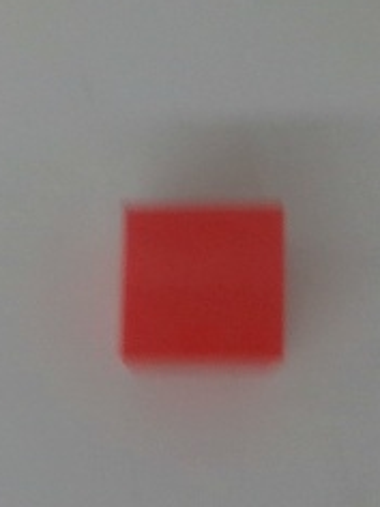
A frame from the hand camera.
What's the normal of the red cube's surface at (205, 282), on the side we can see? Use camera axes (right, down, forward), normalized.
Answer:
[-0.01, -0.21, -0.98]
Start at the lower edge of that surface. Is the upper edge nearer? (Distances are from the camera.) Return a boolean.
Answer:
false
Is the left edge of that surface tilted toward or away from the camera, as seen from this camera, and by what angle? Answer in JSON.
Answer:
{"direction": "none", "degrees": 0}
